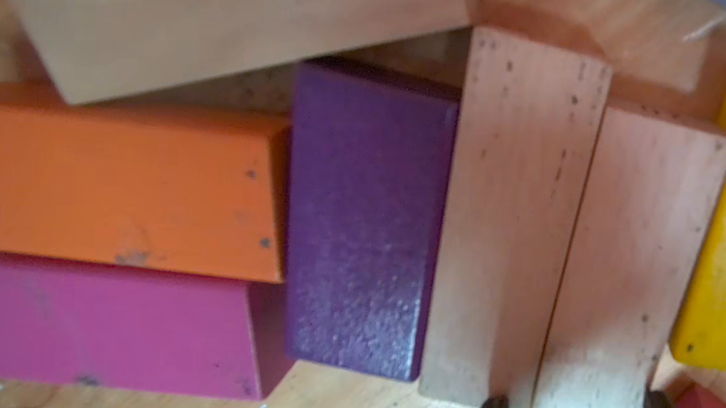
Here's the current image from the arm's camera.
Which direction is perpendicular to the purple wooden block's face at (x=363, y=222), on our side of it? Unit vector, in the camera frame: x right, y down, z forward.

x=-0.43, y=0.35, z=-0.83

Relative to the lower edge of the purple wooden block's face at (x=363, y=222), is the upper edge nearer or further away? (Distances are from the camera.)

nearer

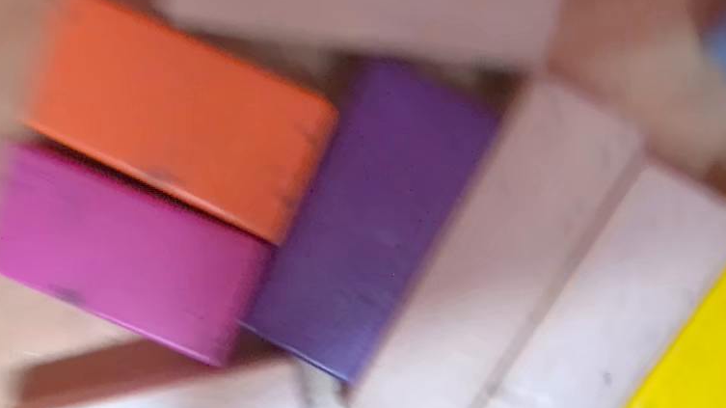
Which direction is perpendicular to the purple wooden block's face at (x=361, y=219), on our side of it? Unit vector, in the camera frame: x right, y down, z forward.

x=0.13, y=0.12, z=-0.98

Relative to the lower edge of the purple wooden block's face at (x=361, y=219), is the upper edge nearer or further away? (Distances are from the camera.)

nearer

